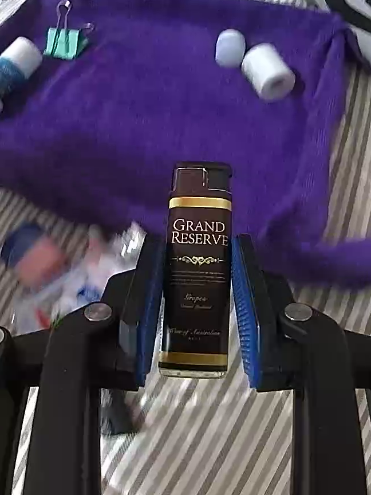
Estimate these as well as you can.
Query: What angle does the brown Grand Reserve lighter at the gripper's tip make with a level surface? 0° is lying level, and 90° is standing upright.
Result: 7°
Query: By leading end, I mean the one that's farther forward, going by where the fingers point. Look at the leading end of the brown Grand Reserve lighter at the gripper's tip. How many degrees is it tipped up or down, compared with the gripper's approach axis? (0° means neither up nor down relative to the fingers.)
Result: Up by 48°
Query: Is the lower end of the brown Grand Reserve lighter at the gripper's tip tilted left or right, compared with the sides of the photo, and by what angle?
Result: Left by 1°
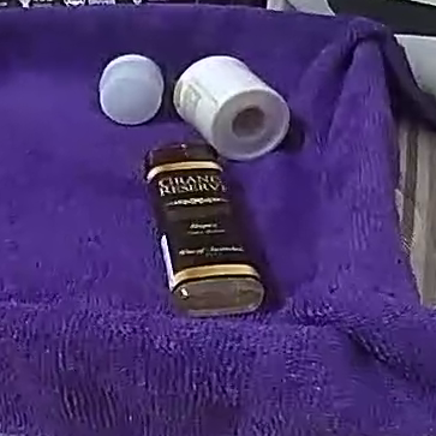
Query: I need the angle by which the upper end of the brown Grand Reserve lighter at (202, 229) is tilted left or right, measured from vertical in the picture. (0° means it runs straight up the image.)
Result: Left by 15°
